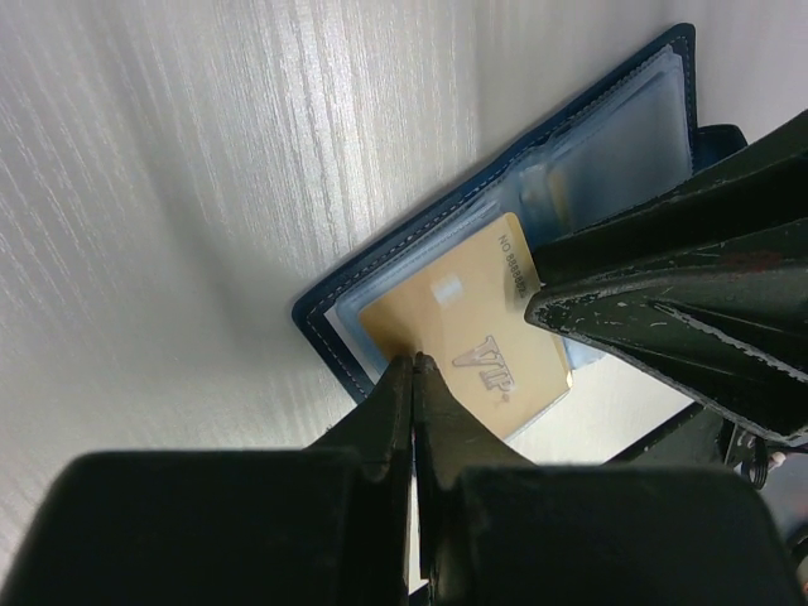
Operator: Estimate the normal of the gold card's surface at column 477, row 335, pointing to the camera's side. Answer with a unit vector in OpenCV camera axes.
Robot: x=0.40, y=0.42, z=-0.82
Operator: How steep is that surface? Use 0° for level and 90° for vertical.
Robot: 7°
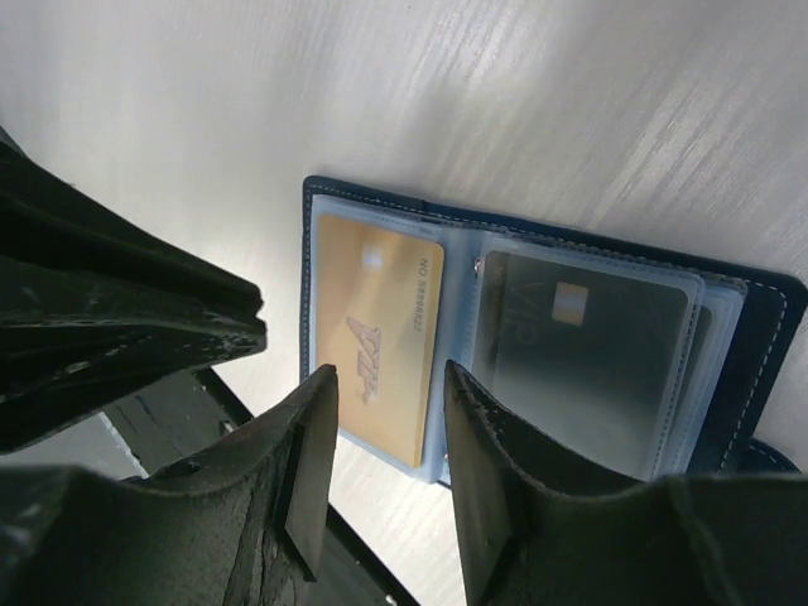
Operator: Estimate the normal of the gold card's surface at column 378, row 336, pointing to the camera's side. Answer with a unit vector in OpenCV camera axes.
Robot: x=-0.61, y=0.24, z=-0.76
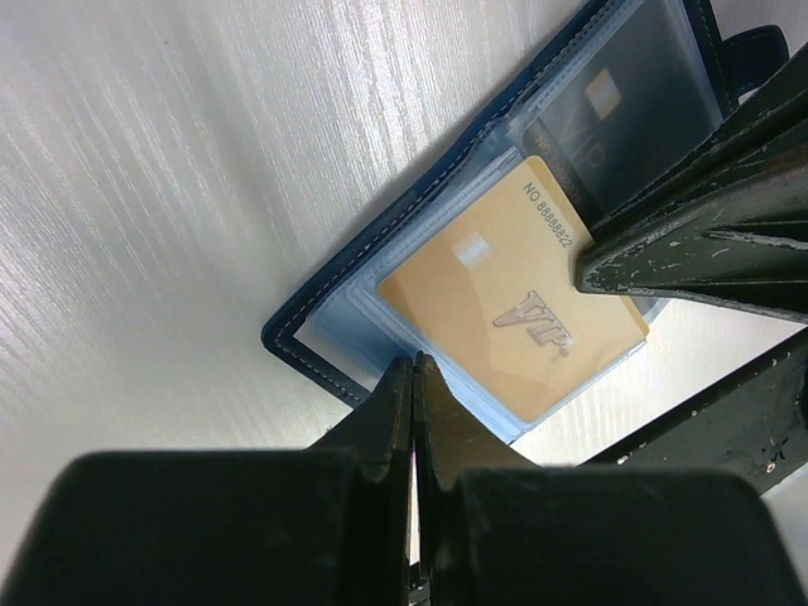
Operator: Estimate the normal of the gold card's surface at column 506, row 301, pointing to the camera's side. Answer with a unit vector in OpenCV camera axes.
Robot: x=0.28, y=0.44, z=-0.85
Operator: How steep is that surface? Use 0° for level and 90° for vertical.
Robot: 6°
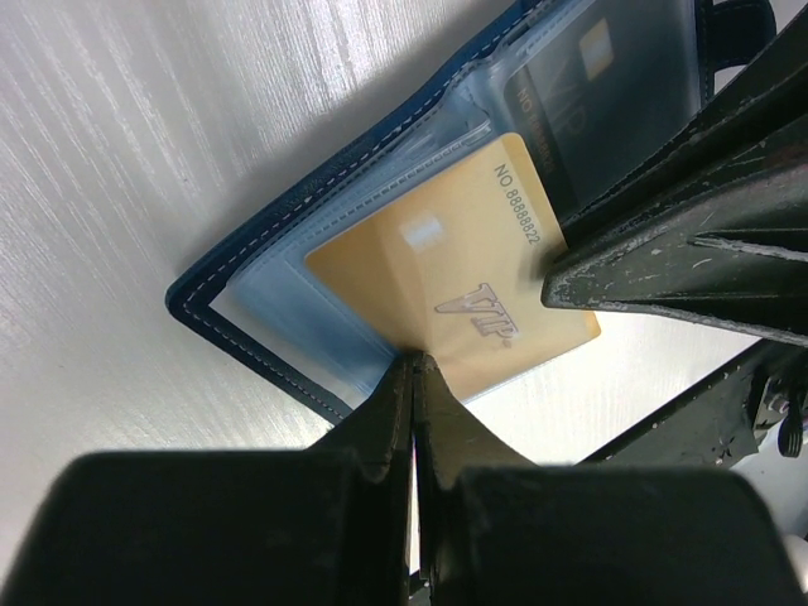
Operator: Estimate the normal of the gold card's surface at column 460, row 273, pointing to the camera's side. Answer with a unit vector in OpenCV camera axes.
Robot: x=0.21, y=0.62, z=-0.75
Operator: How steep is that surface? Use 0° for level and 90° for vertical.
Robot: 16°
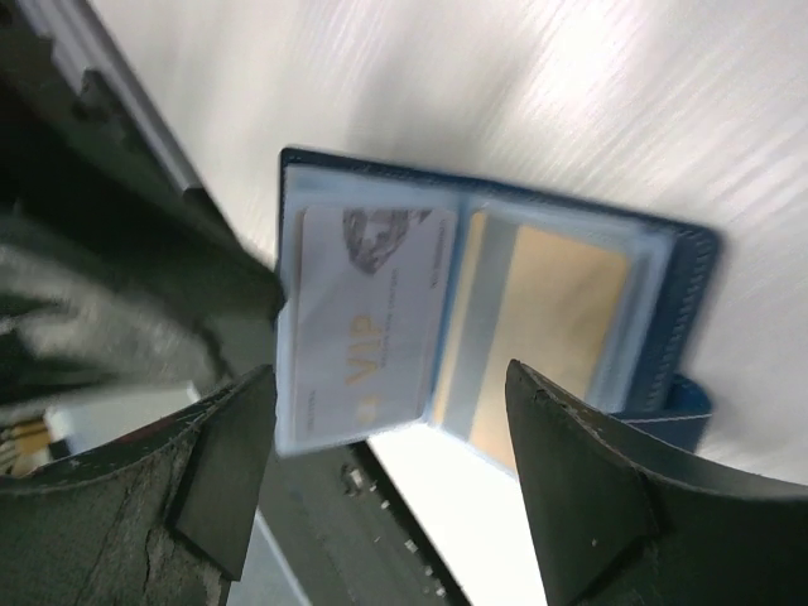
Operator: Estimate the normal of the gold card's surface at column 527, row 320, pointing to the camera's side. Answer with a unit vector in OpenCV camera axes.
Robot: x=-0.68, y=0.16, z=-0.72
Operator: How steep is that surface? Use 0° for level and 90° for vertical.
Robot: 2°
